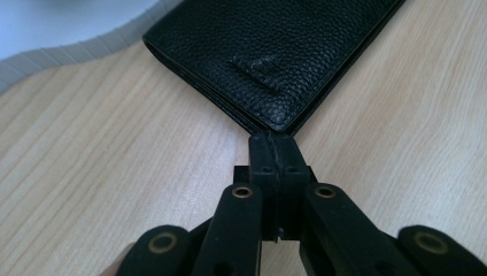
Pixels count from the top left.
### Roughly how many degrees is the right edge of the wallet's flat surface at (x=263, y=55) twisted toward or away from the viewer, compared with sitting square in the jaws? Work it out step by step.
Normal (right, down, forward): (0.00, -0.27, -0.96)
Line between the fingertips: (1.00, 0.00, 0.00)
Result: 0°.

